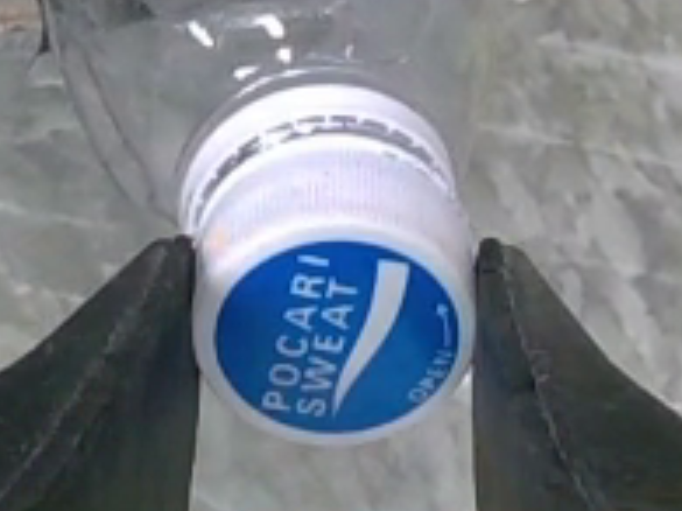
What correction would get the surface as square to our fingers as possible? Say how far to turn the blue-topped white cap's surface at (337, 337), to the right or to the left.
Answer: turn it to the left by 7 degrees
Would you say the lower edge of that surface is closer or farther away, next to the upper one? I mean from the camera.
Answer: farther away
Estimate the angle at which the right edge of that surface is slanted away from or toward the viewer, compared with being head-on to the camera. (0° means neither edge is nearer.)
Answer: away from the viewer by 5 degrees
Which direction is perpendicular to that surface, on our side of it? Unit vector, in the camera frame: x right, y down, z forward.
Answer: [0.07, 0.49, -0.87]
